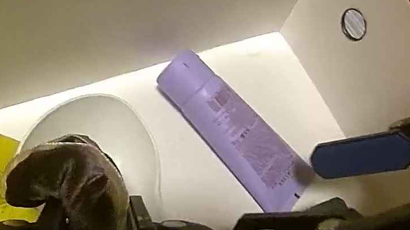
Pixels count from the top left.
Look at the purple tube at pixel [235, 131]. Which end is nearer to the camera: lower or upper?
upper
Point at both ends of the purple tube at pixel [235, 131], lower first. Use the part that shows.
[298, 202] and [170, 62]
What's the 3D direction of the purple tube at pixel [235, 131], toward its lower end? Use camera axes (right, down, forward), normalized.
[0.68, 0.72, 0.10]
